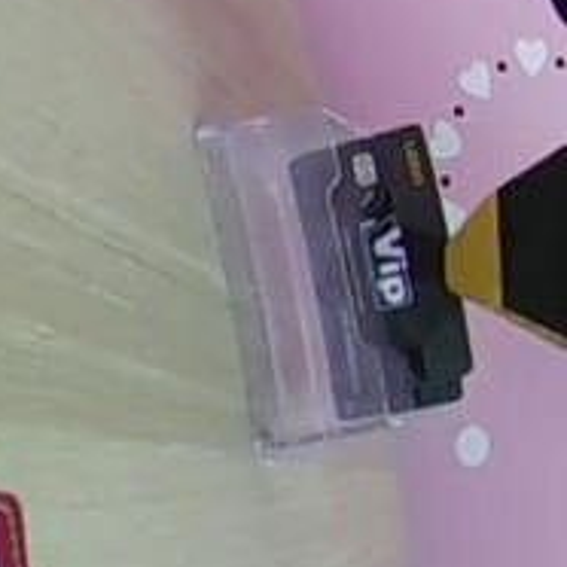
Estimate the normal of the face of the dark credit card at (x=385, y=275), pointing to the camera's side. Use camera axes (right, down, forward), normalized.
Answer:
[0.19, -0.23, -0.96]
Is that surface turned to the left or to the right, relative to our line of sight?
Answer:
Right.
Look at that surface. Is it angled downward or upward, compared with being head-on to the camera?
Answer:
Up.
